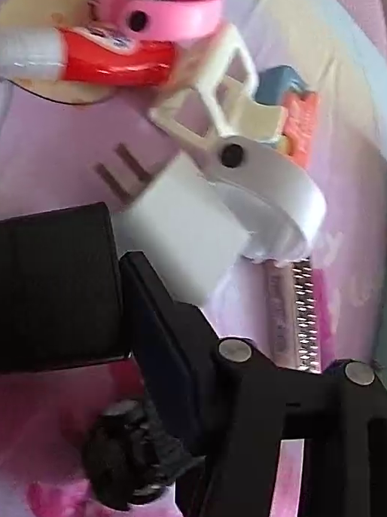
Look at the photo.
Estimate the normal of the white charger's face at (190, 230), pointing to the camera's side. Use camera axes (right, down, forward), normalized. x=0.65, y=-0.17, z=-0.74
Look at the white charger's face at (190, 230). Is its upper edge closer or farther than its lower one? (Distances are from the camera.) Farther.
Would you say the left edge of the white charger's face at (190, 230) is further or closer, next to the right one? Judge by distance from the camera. Closer.
